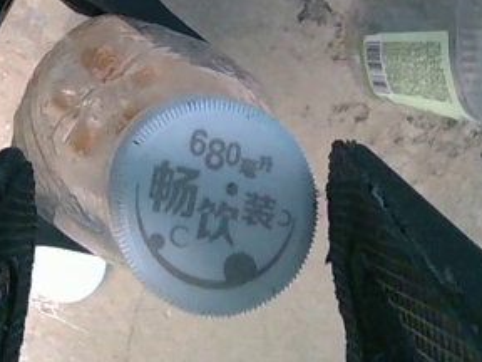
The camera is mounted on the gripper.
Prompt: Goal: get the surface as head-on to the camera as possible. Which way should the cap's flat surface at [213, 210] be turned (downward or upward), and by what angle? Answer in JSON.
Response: {"turn": "up", "degrees": 13}

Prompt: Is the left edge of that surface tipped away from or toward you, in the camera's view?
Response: toward

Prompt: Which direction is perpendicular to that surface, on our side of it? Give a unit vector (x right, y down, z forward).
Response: (0.22, 0.18, -0.96)

